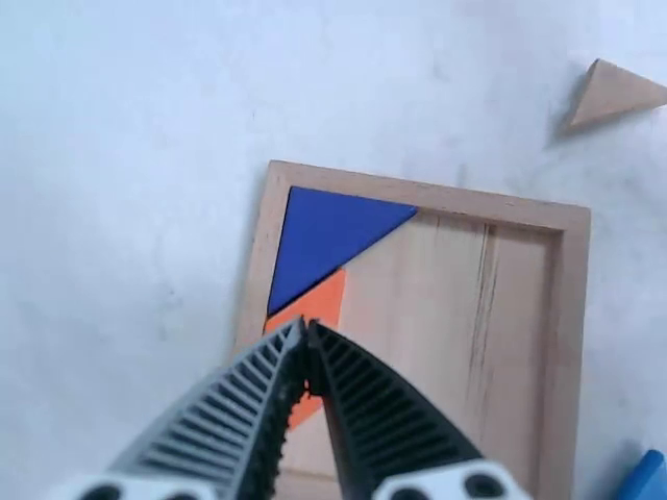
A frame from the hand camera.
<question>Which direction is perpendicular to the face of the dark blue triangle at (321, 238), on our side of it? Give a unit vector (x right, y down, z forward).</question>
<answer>x=-0.05, y=-0.19, z=-0.98</answer>
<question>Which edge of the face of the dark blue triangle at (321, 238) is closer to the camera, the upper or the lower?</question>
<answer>The lower edge</answer>
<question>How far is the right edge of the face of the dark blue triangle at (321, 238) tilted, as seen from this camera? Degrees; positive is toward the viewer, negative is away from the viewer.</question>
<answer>4</answer>
